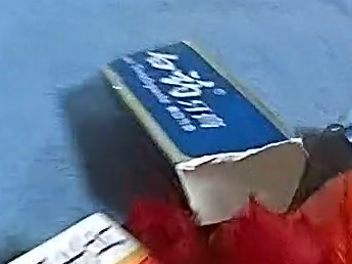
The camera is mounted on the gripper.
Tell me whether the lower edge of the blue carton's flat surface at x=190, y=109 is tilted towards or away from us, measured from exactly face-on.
towards
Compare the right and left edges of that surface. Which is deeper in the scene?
right
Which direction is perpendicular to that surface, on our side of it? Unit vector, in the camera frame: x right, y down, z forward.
x=0.13, y=-0.81, z=-0.57
